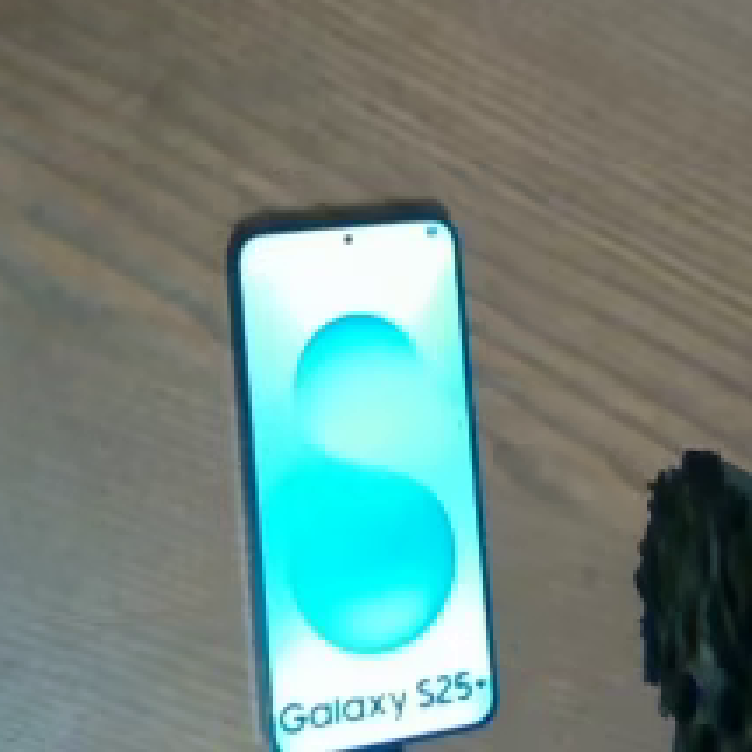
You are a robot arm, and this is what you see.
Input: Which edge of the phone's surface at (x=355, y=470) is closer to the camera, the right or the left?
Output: left
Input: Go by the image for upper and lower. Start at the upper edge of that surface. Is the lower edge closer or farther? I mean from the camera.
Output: farther
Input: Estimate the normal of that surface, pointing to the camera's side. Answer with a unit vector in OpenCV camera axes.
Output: [0.43, 0.09, -0.90]
